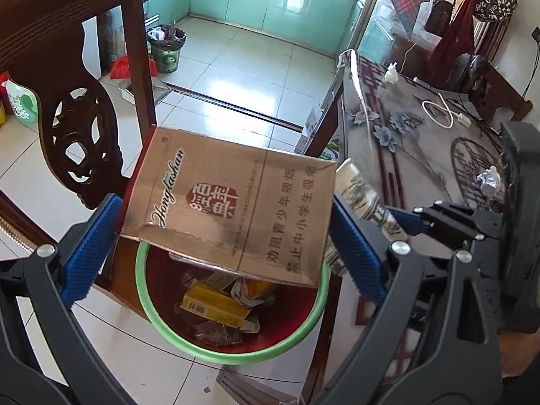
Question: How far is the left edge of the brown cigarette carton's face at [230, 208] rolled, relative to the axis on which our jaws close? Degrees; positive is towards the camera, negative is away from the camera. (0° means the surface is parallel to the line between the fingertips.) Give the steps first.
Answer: Normal (right, down, forward): [0.07, -0.16, -0.98]
Line between the fingertips: [0.98, -0.02, 0.19]
Result: -6

